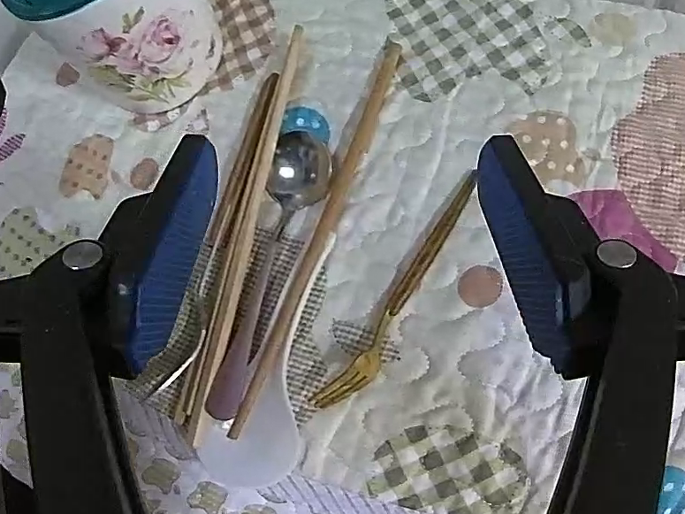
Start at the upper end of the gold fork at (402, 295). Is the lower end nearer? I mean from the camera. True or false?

true

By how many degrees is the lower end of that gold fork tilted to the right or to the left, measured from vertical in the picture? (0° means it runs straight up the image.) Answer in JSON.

{"direction": "left", "degrees": 30}

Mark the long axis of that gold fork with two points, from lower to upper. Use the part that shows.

(327, 415) and (470, 169)

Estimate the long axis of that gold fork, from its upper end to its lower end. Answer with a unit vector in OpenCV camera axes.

(-0.51, 0.85, -0.14)

